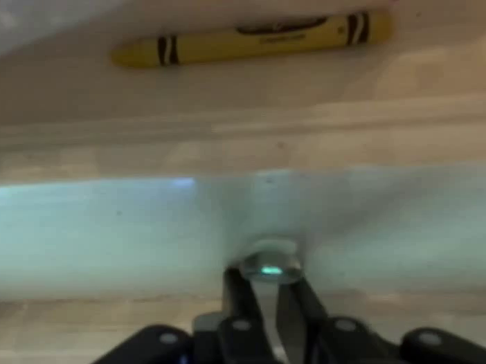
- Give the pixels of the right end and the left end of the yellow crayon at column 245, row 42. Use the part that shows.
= column 392, row 25 and column 111, row 57
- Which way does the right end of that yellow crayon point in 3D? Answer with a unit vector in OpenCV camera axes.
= [1.00, -0.06, -0.02]
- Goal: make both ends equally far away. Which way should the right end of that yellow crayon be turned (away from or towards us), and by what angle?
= 0°
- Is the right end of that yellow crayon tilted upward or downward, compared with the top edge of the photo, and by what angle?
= 6° up
